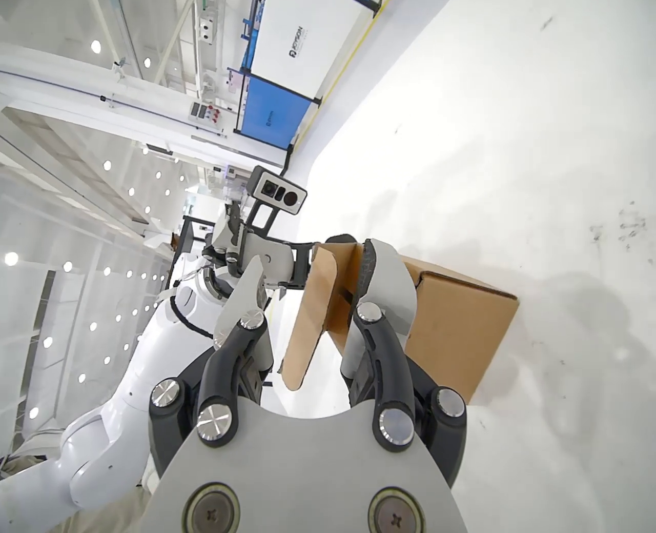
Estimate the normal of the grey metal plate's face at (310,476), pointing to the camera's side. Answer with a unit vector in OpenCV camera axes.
[0.04, -0.86, -0.50]
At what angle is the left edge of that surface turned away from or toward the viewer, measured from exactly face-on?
0°
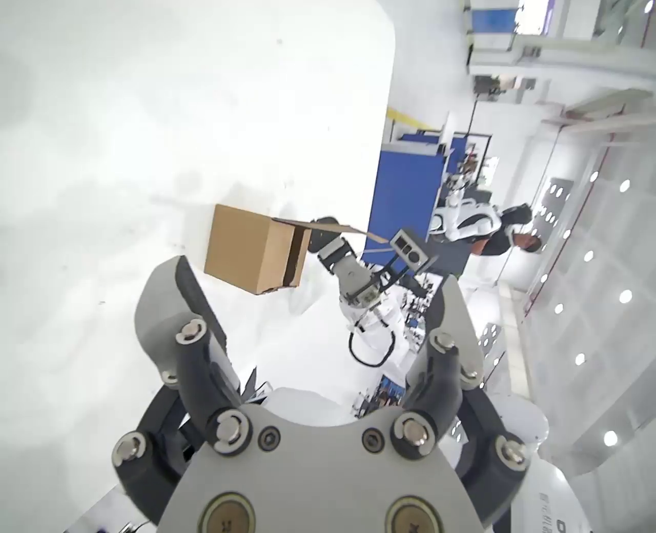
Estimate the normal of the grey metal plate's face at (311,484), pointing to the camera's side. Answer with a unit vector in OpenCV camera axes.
[0.03, -0.80, -0.60]
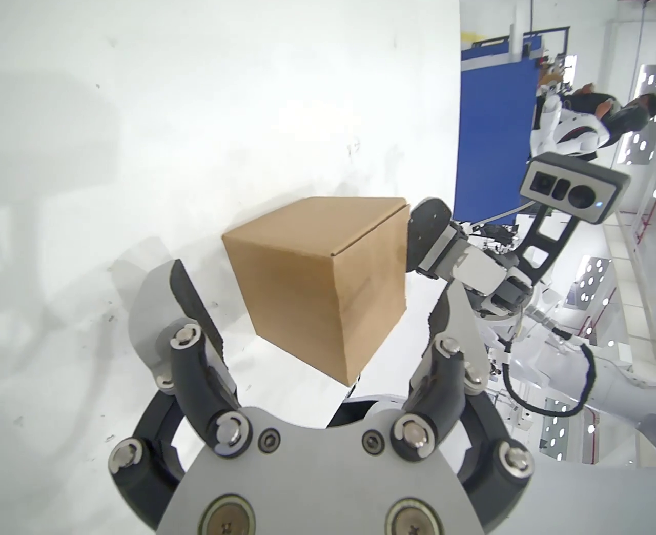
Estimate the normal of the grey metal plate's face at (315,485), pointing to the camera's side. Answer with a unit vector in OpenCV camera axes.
[-0.07, -0.91, -0.41]
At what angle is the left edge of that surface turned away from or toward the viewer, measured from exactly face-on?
6° away
